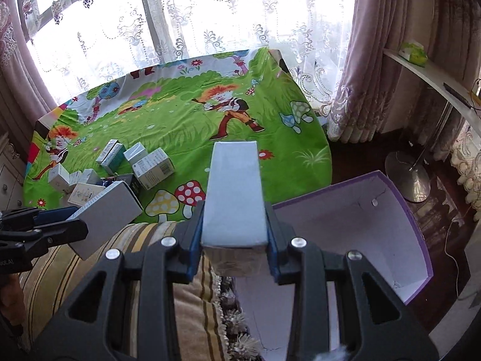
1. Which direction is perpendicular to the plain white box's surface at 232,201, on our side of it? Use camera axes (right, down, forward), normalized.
x=-0.03, y=-0.64, z=-0.77
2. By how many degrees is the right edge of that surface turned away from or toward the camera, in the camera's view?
4° toward
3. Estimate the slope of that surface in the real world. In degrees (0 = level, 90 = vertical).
5°
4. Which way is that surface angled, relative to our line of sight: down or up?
Up
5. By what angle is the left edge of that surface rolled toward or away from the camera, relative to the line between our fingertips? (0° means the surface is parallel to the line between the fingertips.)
3° away
